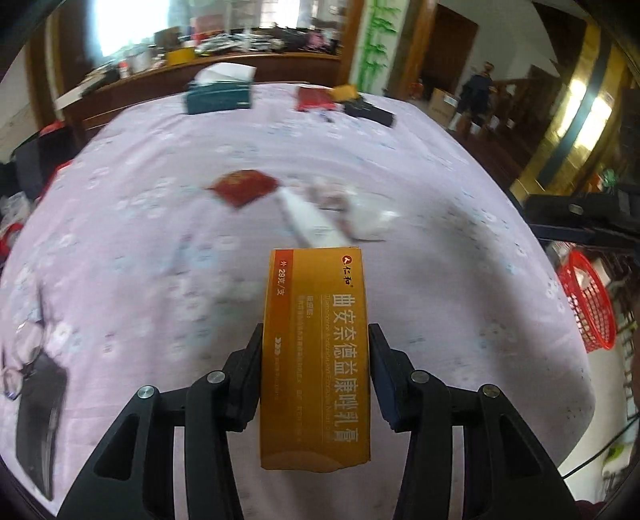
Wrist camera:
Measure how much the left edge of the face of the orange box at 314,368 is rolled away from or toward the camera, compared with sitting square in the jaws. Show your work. Normal (right, down, forward): [-0.02, -0.53, -0.85]
Line between the fingertips: [1.00, 0.01, 0.02]
Result: 2 degrees away
